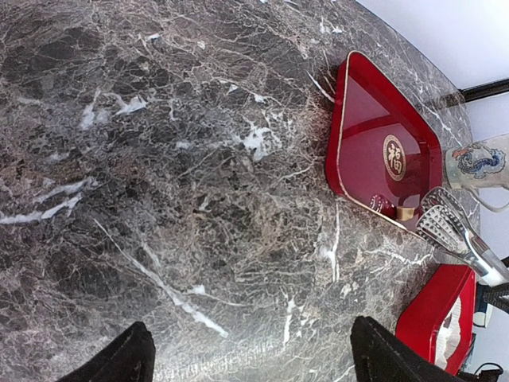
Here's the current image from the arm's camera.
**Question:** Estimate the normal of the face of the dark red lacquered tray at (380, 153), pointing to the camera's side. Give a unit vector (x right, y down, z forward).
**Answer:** x=0.51, y=-0.09, z=-0.86

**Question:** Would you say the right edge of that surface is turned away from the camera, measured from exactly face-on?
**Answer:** yep

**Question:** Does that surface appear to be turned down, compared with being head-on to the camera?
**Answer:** nope

